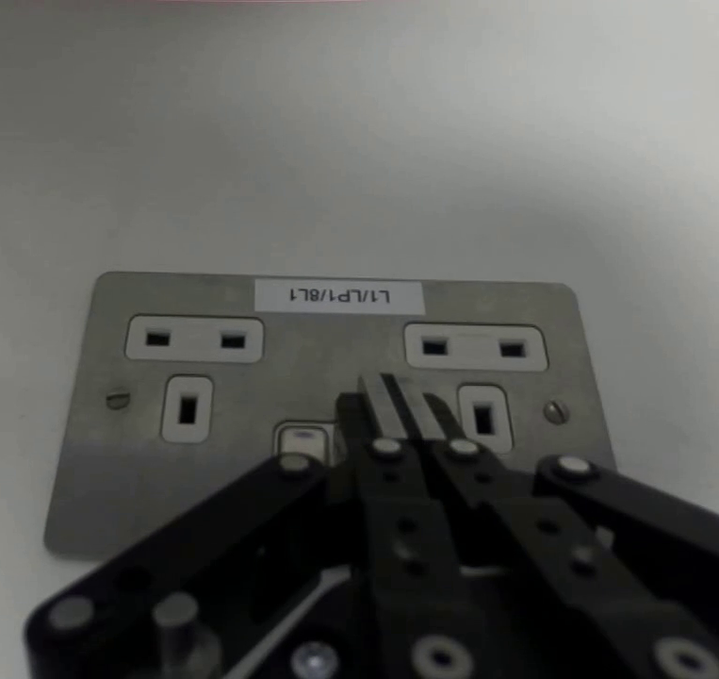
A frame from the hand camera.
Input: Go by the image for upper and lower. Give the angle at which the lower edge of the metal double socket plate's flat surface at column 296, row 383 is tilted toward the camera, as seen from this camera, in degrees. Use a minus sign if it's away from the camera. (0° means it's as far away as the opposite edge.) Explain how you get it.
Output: Normal (right, down, forward): [0.11, -0.49, -0.87]
Result: 25
